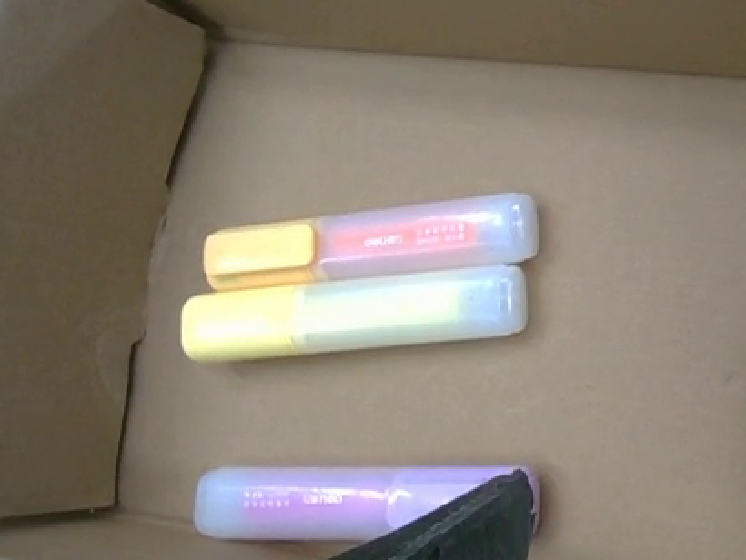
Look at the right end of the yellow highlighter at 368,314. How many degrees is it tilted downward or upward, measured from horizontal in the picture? 7 degrees up
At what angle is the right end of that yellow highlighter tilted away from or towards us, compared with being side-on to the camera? 33 degrees towards
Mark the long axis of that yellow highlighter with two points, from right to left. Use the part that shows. 526,295 and 180,336
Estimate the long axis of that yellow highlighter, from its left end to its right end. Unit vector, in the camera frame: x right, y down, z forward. [0.85, -0.13, -0.51]
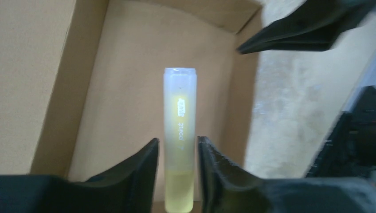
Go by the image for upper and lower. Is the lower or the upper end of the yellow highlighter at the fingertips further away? Lower
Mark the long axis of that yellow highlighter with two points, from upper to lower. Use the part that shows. 181,67 and 178,212
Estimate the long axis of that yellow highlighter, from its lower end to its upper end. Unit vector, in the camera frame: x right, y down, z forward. [0.03, -0.98, -0.21]
